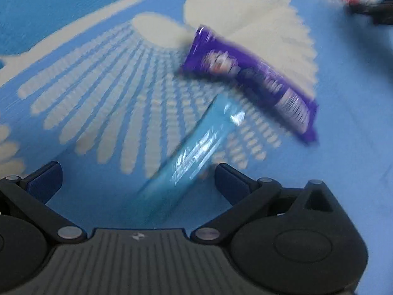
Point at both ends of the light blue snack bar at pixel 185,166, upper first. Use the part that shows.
234,98 and 131,229
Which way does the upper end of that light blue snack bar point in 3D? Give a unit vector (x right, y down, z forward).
x=0.58, y=-0.78, z=0.24
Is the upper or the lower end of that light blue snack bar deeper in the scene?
the upper end
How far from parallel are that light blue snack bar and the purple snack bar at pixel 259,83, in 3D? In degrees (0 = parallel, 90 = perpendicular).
83°
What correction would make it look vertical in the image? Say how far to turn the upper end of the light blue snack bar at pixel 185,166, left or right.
turn it left by 38°
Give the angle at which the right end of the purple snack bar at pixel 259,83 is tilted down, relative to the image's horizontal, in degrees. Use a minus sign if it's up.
35
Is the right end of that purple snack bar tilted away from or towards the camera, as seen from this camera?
away from the camera
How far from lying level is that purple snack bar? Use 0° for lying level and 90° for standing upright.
6°
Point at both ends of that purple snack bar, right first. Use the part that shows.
322,131 and 191,40
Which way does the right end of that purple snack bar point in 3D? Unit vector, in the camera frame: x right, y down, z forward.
x=0.84, y=0.53, z=0.14
